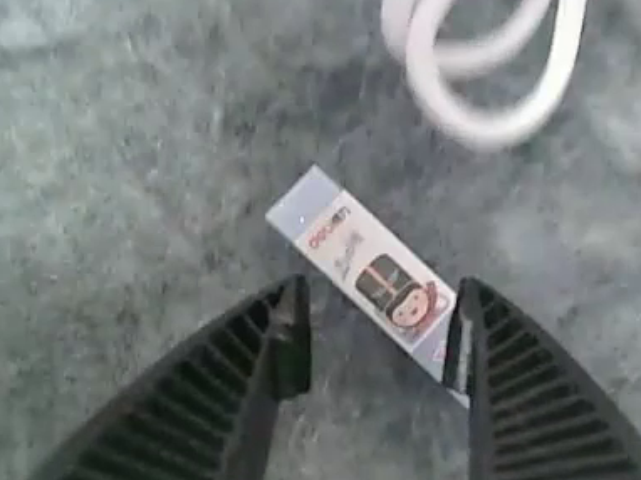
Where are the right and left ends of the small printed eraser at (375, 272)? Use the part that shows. (462, 358) and (290, 189)
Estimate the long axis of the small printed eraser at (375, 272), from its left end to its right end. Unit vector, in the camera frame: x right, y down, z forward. x=0.71, y=0.70, z=-0.02
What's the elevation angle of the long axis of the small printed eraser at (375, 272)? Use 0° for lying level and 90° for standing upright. 3 deg.
